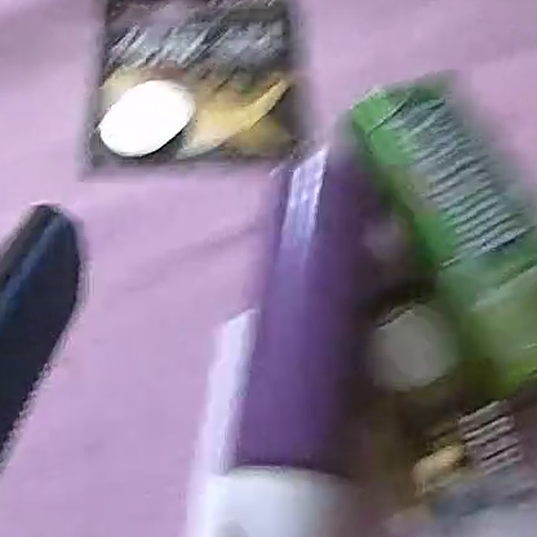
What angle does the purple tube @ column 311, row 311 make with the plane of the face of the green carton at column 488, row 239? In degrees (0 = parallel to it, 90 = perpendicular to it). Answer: 2 degrees
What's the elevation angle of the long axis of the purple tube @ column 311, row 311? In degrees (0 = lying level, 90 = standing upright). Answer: 3 degrees
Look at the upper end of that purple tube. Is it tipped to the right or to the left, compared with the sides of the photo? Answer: to the right
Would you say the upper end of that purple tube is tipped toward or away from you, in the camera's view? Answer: away from me
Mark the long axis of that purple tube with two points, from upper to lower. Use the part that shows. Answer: column 340, row 145 and column 281, row 476
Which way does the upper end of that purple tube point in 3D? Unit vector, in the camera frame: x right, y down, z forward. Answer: [0.19, -0.84, 0.51]
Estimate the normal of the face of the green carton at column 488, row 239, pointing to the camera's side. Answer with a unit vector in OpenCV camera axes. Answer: [-0.11, -0.51, -0.86]
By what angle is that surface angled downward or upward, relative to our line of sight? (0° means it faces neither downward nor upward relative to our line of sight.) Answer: upward by 33 degrees
